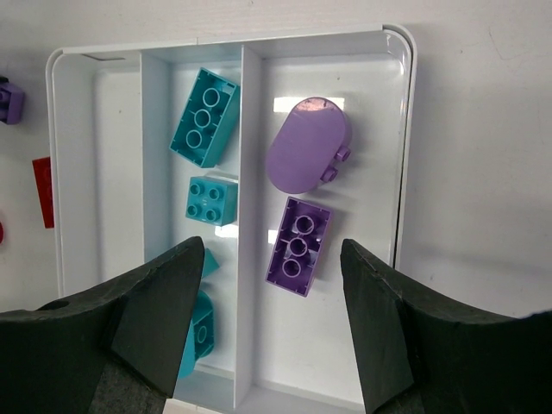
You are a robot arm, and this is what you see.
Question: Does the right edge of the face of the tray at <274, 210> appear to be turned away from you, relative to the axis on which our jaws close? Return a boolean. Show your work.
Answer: Normal (right, down, forward): [-0.32, 0.13, -0.94]
Line between the fingertips: [1.00, 0.00, -0.03]
Result: False

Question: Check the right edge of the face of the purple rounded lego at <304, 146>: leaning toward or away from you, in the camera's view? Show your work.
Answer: Normal (right, down, forward): [-0.31, 0.15, -0.94]
Result: Toward me

